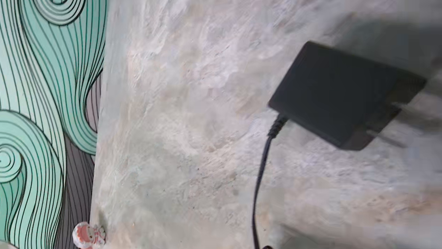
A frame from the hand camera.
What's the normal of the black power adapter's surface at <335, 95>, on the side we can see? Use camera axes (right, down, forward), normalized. (-0.65, -0.19, -0.73)
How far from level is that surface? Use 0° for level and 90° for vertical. 4°.
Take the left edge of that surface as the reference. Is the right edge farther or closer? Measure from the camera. Closer.
